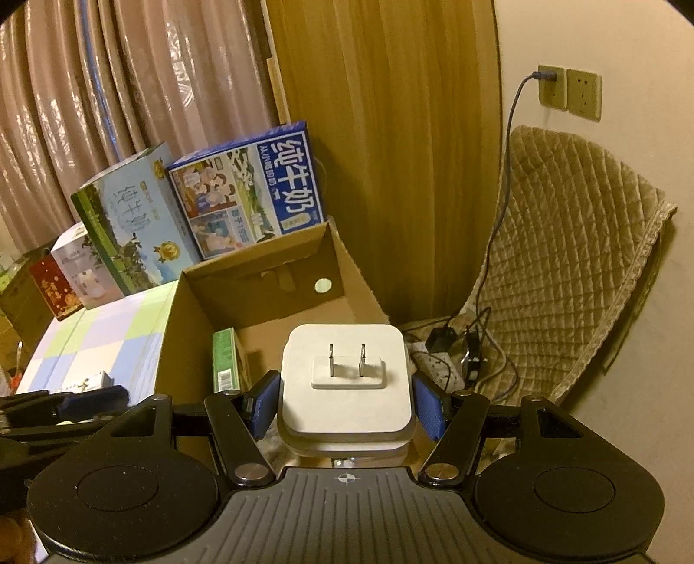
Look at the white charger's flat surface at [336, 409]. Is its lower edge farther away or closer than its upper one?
Closer
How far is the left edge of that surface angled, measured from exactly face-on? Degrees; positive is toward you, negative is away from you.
-2
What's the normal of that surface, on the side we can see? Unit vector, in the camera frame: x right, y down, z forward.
(-0.01, -0.72, -0.69)
